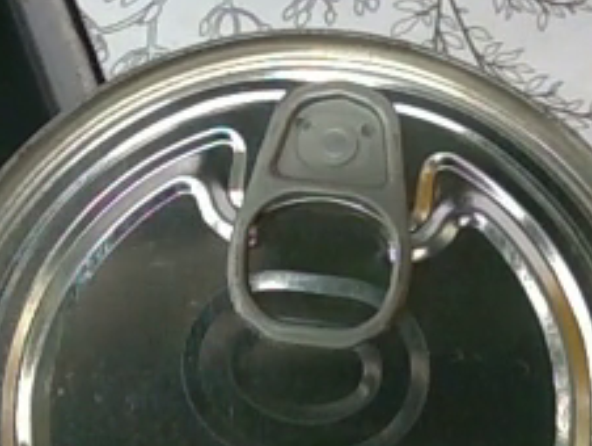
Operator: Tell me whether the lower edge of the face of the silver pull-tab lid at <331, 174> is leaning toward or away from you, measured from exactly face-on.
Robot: Toward
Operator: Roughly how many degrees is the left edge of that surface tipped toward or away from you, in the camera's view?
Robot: 2 degrees away
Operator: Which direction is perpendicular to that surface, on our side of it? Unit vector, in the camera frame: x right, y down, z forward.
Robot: [-0.07, -0.26, -0.96]
